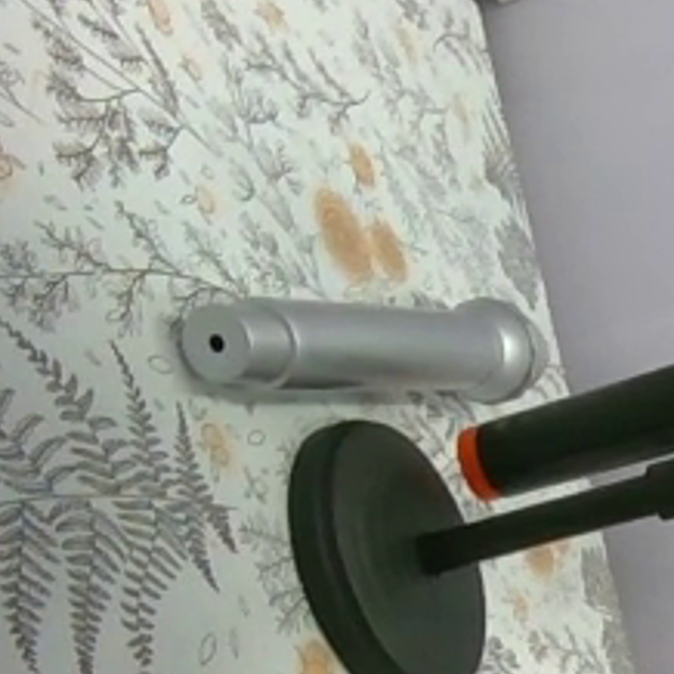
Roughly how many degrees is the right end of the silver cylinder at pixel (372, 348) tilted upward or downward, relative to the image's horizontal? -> downward by 3°
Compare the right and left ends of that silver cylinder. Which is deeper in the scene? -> the right end
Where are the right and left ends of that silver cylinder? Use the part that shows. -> (545, 357) and (181, 339)
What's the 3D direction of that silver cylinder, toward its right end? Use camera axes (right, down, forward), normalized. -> x=0.53, y=0.01, z=0.85
